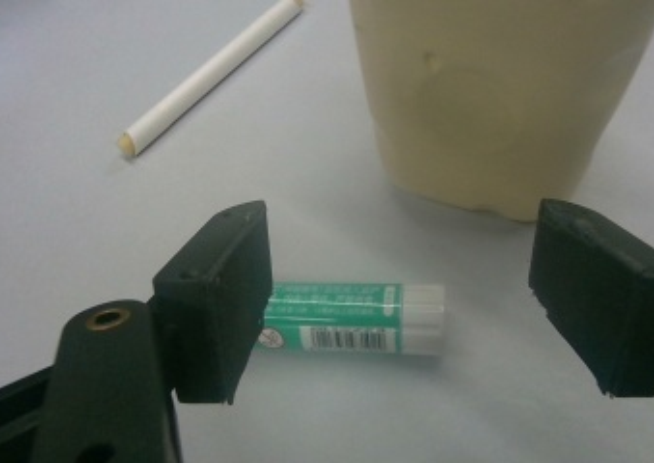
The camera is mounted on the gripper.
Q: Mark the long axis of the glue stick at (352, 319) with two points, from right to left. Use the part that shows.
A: (443, 320) and (258, 317)
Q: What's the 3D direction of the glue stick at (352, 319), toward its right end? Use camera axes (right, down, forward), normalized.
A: [0.96, -0.02, -0.27]
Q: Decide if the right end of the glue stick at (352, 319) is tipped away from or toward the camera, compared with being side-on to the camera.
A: Toward
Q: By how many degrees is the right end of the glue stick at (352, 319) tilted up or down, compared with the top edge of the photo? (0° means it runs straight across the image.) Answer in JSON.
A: {"direction": "down", "degrees": 1}
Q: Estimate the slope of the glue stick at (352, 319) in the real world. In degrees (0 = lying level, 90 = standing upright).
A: 1 degree
